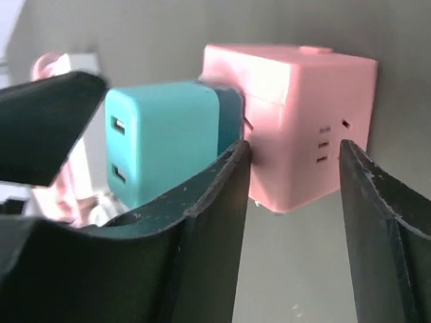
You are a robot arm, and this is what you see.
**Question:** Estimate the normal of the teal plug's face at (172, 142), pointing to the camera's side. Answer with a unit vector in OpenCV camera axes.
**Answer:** (0.44, 0.32, -0.84)

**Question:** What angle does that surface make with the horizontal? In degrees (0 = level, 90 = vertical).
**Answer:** 81 deg

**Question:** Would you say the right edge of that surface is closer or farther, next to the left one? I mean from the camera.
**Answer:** farther

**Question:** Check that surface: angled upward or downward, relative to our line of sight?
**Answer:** downward

